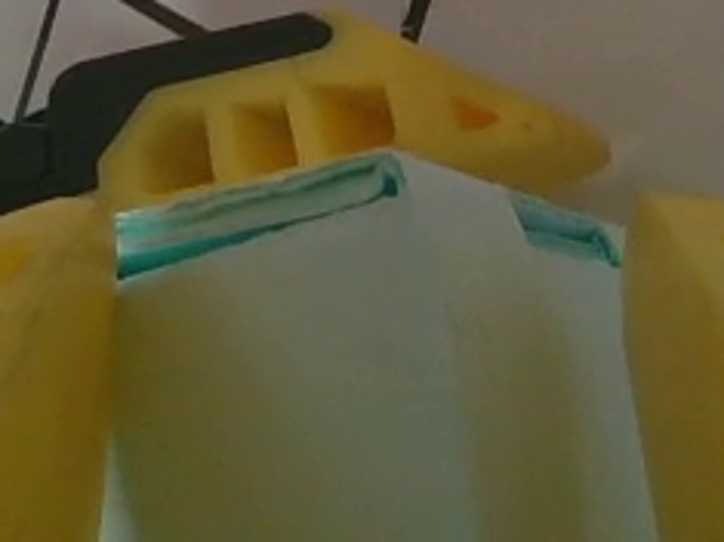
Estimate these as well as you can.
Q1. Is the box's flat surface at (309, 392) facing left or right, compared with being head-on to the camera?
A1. Left

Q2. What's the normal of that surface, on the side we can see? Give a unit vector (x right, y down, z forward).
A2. [-0.39, 0.00, -0.92]

